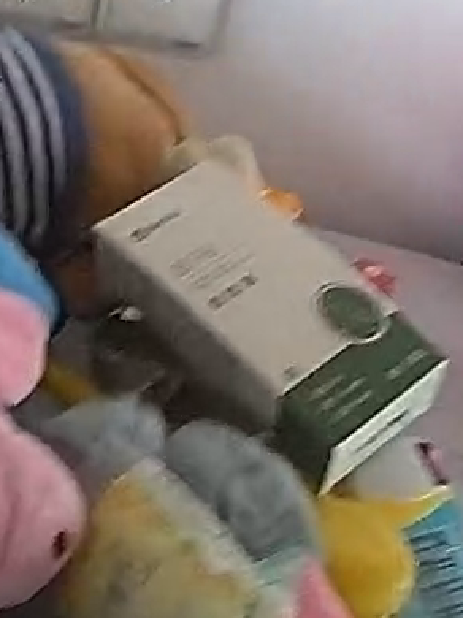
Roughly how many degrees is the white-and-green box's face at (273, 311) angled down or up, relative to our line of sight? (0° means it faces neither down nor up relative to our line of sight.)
up by 40 degrees
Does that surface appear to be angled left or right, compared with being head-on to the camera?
right
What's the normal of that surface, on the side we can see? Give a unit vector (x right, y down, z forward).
x=0.10, y=-0.64, z=-0.76
